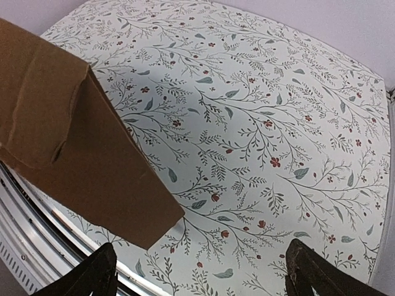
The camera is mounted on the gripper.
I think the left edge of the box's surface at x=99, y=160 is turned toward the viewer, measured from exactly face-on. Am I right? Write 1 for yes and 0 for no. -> 1
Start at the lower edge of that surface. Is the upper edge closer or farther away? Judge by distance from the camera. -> Closer
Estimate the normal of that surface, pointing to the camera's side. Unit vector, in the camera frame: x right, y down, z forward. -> (0.71, 0.48, -0.51)
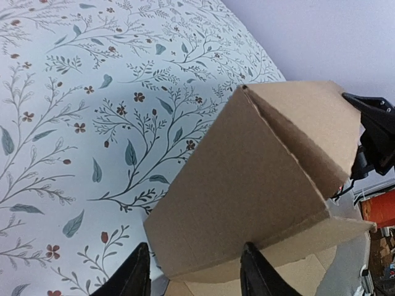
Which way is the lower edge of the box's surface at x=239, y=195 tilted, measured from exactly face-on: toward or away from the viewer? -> Away
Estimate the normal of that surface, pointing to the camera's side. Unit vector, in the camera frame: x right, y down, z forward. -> (-0.77, 0.14, -0.62)
